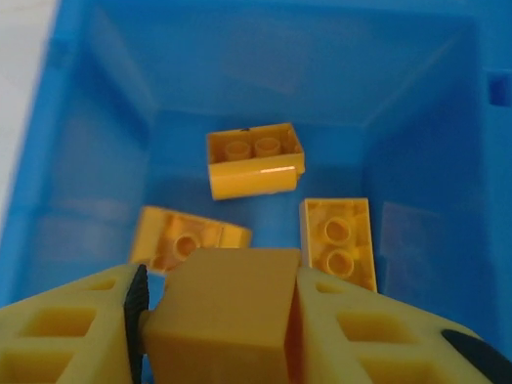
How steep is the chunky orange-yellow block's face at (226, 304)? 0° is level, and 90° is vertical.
52 deg
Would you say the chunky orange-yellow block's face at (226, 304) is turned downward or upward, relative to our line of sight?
up
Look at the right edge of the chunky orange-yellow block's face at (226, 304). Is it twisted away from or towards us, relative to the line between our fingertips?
towards
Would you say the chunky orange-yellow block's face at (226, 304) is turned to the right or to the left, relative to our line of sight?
left
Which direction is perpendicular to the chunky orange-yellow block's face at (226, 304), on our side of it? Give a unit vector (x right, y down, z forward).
[-0.10, -0.86, -0.50]
